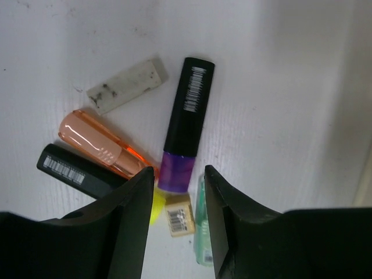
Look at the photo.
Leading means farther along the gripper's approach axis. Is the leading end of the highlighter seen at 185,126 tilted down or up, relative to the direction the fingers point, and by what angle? up by 51 degrees
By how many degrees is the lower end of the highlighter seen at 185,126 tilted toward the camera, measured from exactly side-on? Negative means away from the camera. -8
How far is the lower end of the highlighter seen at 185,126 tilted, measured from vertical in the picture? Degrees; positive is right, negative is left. -11
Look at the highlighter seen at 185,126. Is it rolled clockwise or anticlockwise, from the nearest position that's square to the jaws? clockwise
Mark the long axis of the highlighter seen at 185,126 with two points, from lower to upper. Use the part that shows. 172,192 and 199,59
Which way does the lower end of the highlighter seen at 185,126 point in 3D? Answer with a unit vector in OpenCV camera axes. x=-0.19, y=0.97, z=0.18
